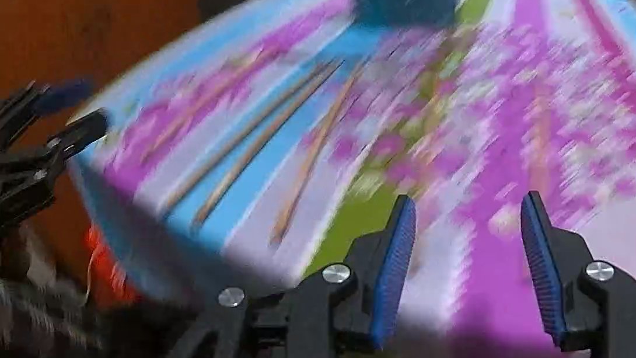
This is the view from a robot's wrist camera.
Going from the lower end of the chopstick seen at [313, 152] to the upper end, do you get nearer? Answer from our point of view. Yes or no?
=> No.
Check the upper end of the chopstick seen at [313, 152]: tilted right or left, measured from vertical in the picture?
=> Right.
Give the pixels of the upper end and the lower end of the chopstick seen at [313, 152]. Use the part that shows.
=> [359, 62] and [274, 245]
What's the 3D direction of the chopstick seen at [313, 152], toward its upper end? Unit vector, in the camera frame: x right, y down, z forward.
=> (0.29, -0.68, 0.67)
